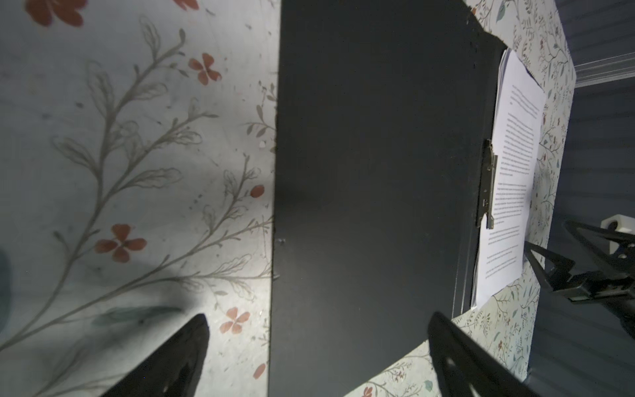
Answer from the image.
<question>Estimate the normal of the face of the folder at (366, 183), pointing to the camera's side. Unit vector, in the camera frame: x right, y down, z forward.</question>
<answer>x=0.57, y=0.11, z=-0.82</answer>
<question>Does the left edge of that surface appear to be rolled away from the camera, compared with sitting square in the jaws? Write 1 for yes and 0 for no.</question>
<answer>0</answer>
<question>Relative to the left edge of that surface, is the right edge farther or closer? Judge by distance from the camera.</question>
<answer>Farther.</answer>
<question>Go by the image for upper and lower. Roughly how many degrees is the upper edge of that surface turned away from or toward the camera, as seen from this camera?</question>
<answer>5° toward.</answer>
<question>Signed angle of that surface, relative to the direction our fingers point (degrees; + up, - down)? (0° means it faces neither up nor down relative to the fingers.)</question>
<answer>19</answer>
